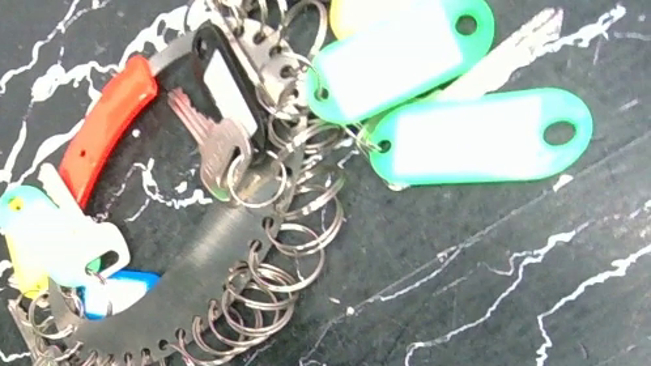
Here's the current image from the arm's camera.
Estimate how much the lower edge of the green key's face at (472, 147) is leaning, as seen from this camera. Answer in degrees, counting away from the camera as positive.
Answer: -8
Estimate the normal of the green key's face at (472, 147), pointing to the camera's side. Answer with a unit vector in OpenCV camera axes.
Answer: x=-0.25, y=-0.09, z=-0.96
